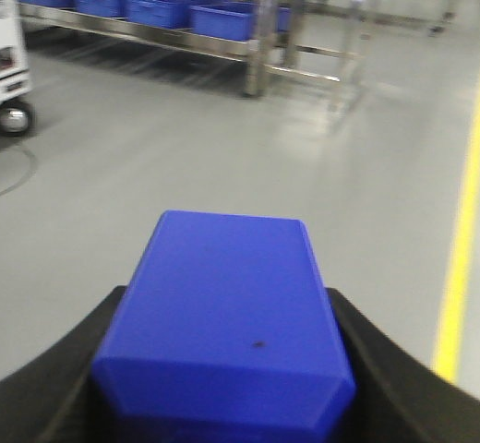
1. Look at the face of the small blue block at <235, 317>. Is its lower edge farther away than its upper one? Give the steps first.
Normal (right, down, forward): [0.04, -0.90, -0.43]
Result: No.
